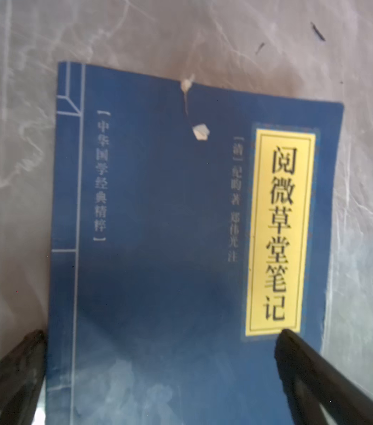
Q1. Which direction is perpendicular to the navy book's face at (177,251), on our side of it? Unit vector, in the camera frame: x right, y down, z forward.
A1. [0.34, 0.05, -0.94]

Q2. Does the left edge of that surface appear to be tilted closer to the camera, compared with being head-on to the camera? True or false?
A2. True.

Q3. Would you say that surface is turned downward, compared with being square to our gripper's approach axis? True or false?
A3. False.

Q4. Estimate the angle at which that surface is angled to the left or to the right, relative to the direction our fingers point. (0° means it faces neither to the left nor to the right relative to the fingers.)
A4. Right by 15°.

